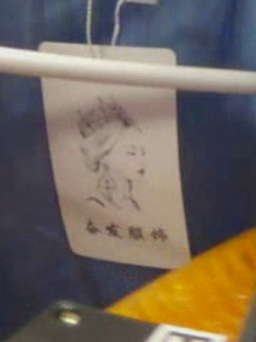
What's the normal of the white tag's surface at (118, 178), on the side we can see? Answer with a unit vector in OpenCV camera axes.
(-0.25, 0.38, -0.89)
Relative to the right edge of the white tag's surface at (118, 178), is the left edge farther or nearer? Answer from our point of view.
farther
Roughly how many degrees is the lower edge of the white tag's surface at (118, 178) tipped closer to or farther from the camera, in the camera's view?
farther from the camera by 24°
